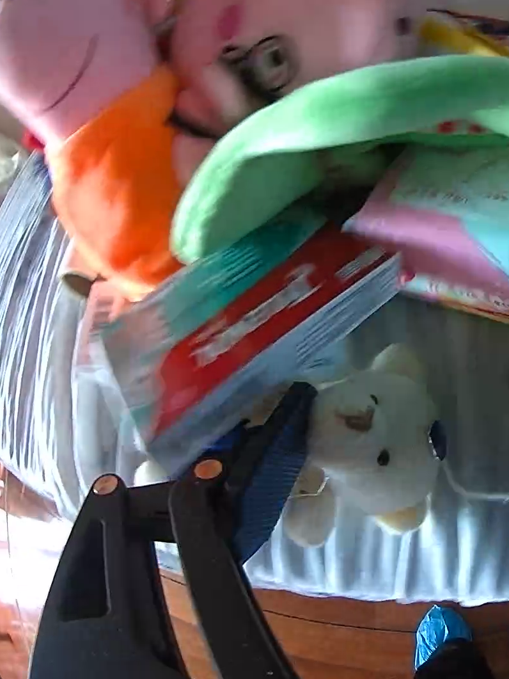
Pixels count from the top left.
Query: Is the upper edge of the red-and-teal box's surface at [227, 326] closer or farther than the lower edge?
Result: Farther.
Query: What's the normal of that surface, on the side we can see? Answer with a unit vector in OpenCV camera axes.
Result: x=-0.14, y=-0.57, z=-0.81
